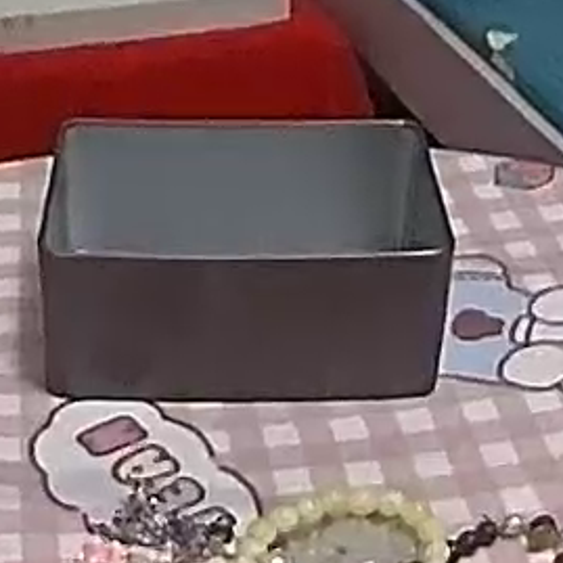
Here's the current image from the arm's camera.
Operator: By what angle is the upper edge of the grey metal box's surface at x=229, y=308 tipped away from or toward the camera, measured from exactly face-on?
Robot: toward the camera by 37°
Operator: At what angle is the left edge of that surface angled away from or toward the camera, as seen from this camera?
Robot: toward the camera by 1°
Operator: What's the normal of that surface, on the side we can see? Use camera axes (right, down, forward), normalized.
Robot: [0.05, 0.59, -0.80]
